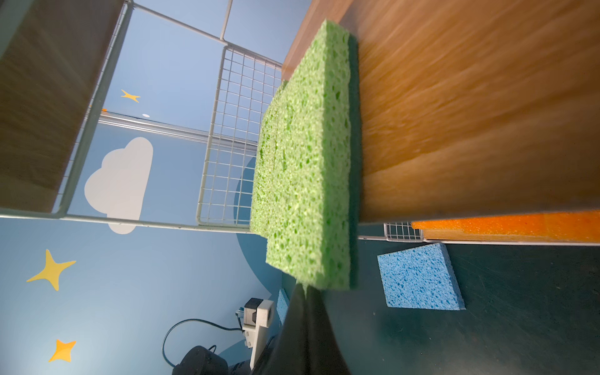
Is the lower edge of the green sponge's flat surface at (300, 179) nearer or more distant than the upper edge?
Nearer.
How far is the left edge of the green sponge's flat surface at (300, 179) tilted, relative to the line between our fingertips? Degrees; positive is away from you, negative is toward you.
66
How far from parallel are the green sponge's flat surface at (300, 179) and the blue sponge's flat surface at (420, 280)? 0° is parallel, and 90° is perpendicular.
1 degree.
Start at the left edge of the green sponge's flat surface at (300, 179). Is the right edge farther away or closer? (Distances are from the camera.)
Closer.
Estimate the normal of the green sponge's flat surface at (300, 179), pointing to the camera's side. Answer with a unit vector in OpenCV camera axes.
x=-0.92, y=-0.11, z=-0.39
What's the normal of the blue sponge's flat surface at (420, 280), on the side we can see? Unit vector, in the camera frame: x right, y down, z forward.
x=-0.91, y=-0.10, z=-0.41
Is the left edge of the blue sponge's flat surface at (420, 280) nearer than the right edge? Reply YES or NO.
NO
